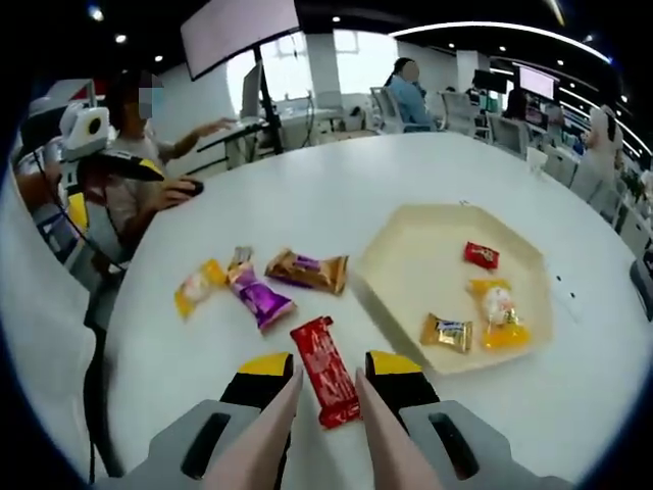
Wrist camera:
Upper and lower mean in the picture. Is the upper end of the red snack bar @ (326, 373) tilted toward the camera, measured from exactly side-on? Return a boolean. false
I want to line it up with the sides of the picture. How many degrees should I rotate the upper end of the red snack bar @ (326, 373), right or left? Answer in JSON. {"turn": "right", "degrees": 24}
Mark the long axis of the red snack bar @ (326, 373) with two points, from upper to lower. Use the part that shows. (305, 322) and (350, 422)
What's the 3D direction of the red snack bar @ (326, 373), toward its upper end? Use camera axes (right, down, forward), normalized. (-0.37, -0.60, 0.70)
